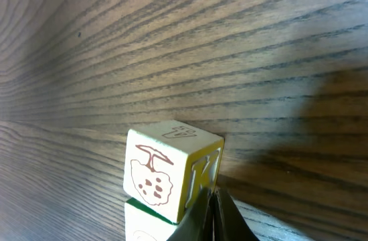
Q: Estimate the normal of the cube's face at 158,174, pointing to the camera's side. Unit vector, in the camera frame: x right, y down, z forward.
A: [-0.58, 0.10, -0.81]
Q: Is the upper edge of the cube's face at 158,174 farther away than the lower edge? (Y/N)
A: N
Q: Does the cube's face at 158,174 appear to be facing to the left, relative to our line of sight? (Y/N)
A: Y
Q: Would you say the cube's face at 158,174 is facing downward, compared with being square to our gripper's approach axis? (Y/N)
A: N
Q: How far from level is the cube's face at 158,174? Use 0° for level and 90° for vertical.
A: 3 degrees
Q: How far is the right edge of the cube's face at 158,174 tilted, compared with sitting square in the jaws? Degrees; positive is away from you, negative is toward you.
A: -28
